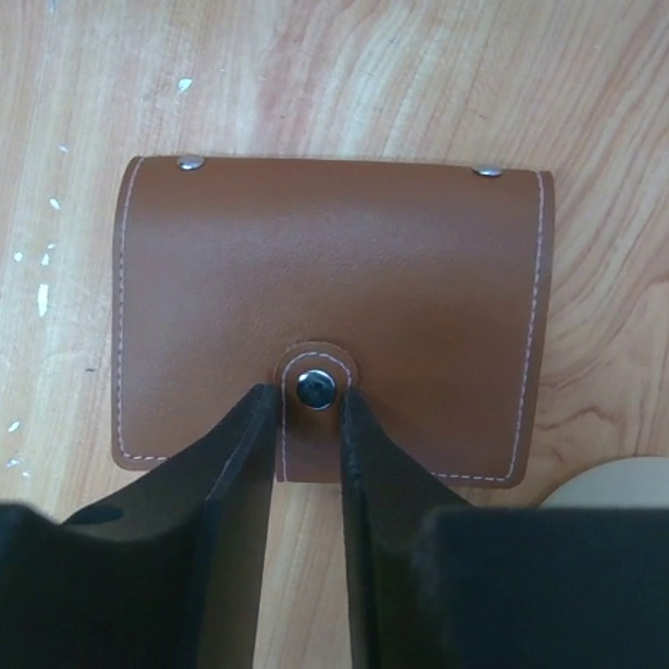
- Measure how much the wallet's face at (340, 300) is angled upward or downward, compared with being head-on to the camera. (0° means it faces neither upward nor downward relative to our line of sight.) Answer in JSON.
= {"direction": "down", "degrees": 4}
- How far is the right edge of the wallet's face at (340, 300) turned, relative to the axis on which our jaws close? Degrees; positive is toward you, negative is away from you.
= 1
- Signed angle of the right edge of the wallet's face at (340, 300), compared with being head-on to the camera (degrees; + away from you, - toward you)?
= -1
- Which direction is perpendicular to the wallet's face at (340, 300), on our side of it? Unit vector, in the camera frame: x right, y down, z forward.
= (-0.02, 0.13, -0.99)
